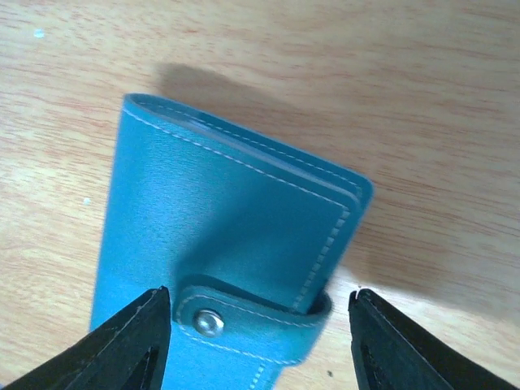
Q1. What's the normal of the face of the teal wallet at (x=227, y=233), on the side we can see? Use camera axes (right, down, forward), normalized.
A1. (-0.22, 0.31, -0.92)

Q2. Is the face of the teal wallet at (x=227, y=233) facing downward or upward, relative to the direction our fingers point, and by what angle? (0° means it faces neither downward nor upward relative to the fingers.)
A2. 8° upward

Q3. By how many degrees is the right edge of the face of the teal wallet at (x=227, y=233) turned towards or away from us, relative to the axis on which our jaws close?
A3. 13° towards us

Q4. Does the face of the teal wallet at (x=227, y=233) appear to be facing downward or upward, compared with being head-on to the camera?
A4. Downward

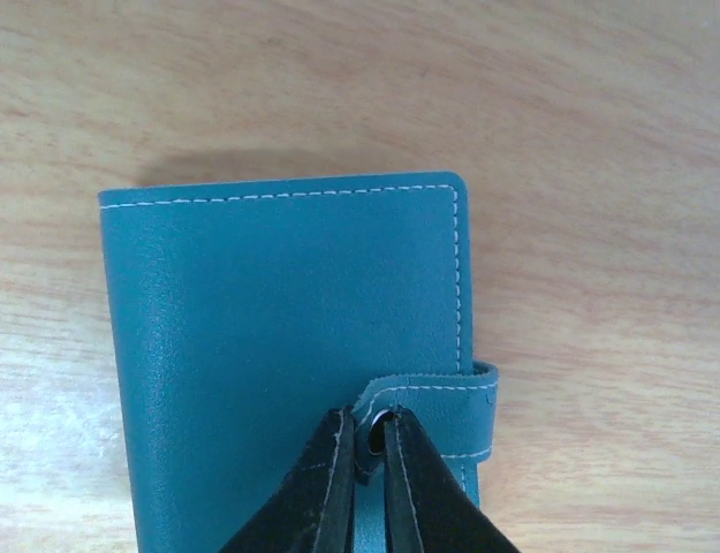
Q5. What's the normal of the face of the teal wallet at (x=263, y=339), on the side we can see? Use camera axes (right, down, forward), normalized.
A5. (0.16, 0.09, -0.98)

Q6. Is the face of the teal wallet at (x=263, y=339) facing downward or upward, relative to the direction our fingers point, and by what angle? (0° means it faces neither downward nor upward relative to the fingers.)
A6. 21° upward

